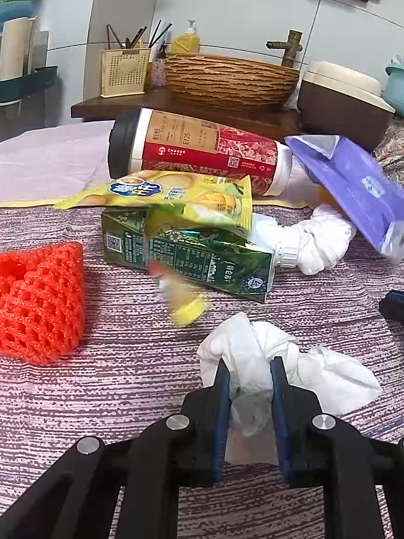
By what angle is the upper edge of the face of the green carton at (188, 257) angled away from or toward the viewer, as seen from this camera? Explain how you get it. Normal (right, down, forward): x=-0.22, y=0.61, z=-0.76
Result: Toward by 37 deg
